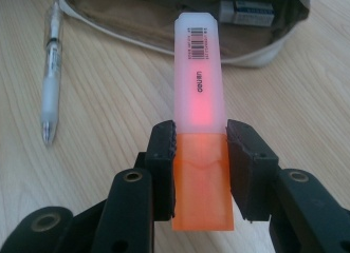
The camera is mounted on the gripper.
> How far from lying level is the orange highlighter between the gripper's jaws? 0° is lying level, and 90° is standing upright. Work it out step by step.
Ends: upper 192,12; lower 206,230
Axis, lower to upper (right, down, forward): [-0.01, -0.90, 0.43]
Up: [-0.05, -0.44, -0.90]
Result: 1°
